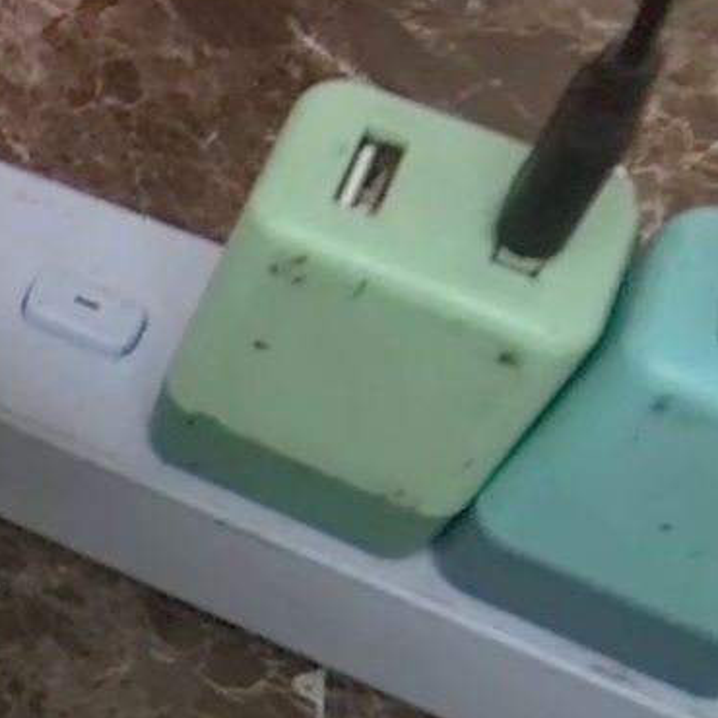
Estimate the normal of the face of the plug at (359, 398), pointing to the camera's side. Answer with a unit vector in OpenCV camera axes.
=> [-0.26, 0.68, -0.68]
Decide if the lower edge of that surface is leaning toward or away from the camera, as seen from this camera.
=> Away
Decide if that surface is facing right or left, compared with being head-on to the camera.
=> Left
